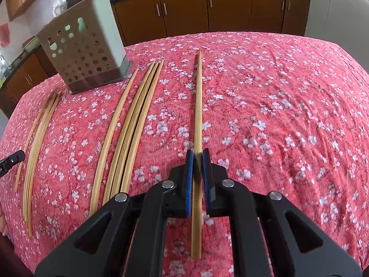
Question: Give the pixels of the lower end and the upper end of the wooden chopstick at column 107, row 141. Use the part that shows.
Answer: column 92, row 216 and column 137, row 68

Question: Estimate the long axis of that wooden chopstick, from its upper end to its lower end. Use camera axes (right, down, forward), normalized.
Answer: (-0.04, 0.86, -0.51)

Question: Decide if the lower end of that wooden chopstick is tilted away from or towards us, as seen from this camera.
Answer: Towards us

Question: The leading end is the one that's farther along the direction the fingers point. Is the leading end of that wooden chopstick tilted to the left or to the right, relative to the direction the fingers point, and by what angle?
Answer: To the left by 1°

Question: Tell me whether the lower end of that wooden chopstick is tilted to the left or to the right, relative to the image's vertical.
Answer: To the left

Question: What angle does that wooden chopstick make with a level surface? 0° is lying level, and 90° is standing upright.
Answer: 0°

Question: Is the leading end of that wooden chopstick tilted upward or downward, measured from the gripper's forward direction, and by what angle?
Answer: Upward by 36°

